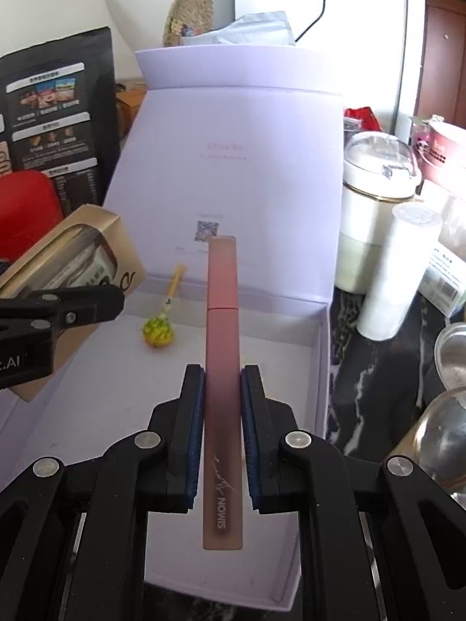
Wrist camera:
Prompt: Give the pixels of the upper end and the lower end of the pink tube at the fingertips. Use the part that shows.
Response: (222,235) and (222,550)

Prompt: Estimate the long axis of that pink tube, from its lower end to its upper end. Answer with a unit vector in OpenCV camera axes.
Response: x=-0.02, y=-0.86, z=0.51

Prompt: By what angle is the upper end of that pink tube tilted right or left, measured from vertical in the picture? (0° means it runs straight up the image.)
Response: 0 degrees.

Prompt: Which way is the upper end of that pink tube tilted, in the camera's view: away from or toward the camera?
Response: Away.

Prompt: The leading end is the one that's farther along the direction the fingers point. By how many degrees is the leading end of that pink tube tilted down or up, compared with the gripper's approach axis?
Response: 40 degrees up.

